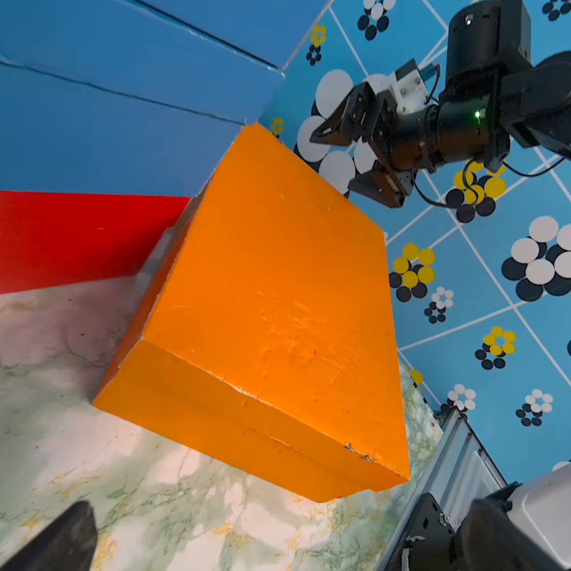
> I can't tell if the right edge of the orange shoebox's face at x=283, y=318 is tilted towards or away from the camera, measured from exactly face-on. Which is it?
away
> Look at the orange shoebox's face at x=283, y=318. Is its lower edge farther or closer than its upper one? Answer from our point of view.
closer
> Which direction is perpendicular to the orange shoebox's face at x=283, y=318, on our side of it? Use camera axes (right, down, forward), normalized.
(0.62, -0.53, -0.58)
